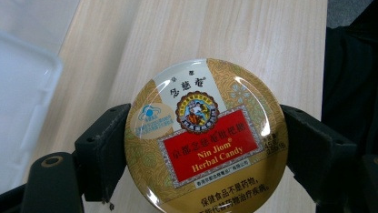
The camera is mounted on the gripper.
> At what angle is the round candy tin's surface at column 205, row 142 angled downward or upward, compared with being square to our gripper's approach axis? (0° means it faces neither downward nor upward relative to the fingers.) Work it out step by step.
Normal (right, down, forward): (0.05, -0.13, -0.99)
Fingers: (-0.02, -0.33, 0.94)
Result: 27° up
